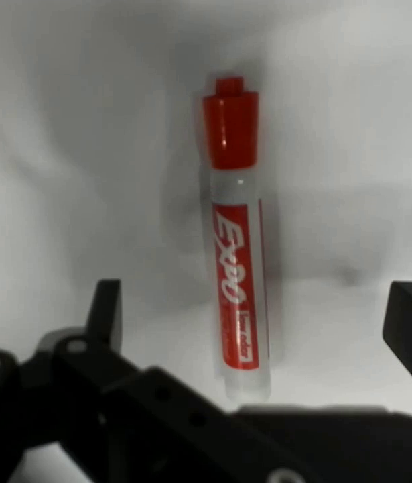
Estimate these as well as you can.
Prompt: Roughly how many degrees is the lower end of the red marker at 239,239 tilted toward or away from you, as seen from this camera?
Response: away by 21°

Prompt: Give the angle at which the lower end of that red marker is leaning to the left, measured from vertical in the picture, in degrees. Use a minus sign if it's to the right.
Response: -4

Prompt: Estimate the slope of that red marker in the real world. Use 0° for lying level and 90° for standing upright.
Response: 3°

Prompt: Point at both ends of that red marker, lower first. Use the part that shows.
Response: 249,401 and 228,78

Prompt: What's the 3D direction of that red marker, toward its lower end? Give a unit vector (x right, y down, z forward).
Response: (0.08, 0.94, 0.32)

